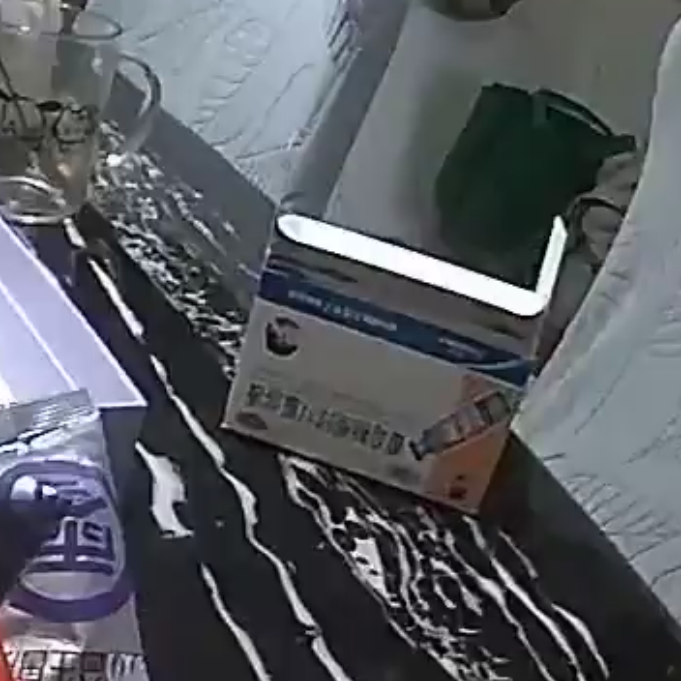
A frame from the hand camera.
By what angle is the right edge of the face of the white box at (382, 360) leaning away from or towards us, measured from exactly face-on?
Towards us by 3 degrees.
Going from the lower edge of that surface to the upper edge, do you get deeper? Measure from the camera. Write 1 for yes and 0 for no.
0
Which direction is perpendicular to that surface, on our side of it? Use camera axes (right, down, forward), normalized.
(-0.07, 0.35, -0.93)
